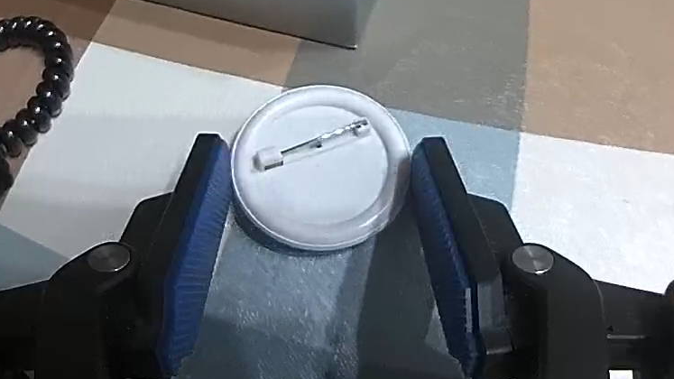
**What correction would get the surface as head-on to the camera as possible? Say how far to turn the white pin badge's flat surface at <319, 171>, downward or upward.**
Turn it down by 21 deg.

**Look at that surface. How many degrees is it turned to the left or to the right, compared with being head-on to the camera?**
Left by 3 deg.

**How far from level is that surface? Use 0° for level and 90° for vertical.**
2 deg.

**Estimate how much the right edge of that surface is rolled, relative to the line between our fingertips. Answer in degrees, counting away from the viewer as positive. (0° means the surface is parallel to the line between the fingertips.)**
-3

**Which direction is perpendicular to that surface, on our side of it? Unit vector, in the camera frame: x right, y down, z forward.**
[-0.02, -0.34, -0.94]

